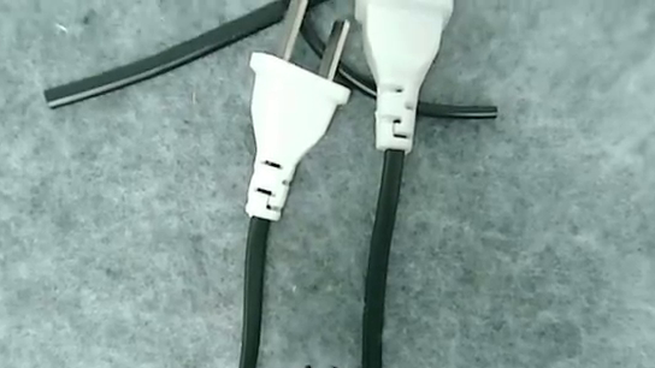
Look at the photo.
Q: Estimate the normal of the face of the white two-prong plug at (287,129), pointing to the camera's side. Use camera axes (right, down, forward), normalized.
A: x=0.10, y=0.18, z=-0.98
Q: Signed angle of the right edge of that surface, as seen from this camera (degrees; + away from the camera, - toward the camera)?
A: 2
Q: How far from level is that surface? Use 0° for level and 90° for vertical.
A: 17 deg
